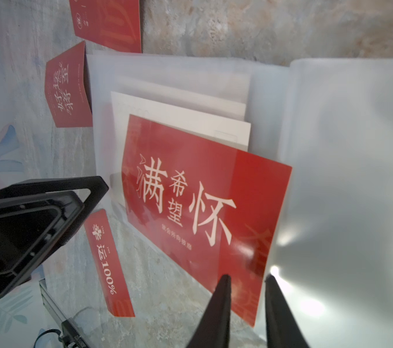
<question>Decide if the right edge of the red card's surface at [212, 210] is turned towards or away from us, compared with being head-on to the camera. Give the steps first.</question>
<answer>Normal (right, down, forward): [-0.71, 0.16, -0.68]
Result: towards</answer>
